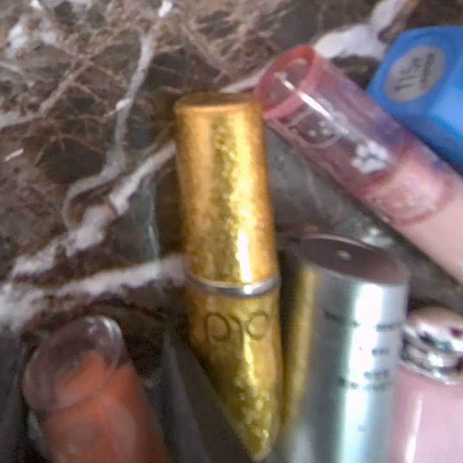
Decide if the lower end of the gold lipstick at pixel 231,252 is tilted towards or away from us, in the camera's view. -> away
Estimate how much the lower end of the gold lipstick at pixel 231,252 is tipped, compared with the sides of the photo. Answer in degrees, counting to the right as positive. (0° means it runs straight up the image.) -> 5
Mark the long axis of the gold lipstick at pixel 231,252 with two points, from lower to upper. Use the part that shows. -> 248,459 and 218,92
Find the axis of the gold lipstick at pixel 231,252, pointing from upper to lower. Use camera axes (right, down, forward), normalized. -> [0.04, 0.92, 0.39]
